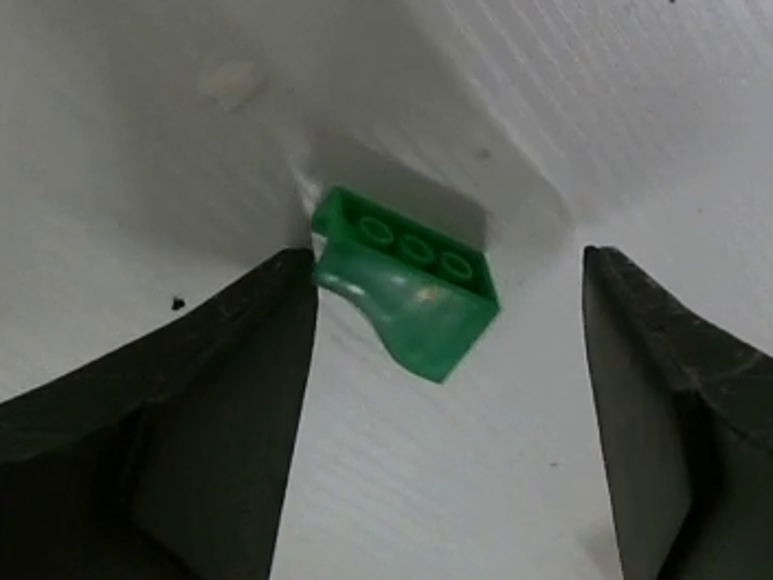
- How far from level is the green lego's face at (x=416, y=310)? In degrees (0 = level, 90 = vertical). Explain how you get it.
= Normal (right, down, forward): x=0.03, y=0.63, z=-0.78
Up: x=0.08, y=0.63, z=-0.78
Result: 3°
